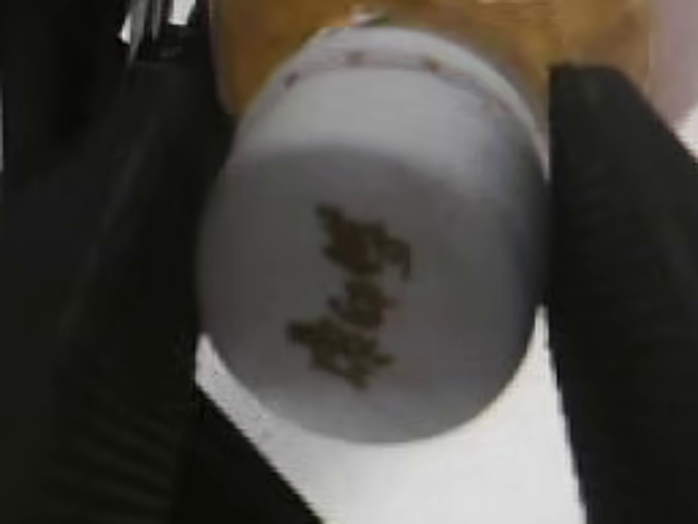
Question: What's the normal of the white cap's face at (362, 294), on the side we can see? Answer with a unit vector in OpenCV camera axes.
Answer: (-0.18, 0.51, -0.84)

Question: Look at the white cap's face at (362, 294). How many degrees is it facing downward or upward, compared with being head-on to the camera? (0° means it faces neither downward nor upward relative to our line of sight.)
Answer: down by 33°

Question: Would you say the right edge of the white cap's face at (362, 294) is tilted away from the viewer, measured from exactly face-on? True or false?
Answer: false

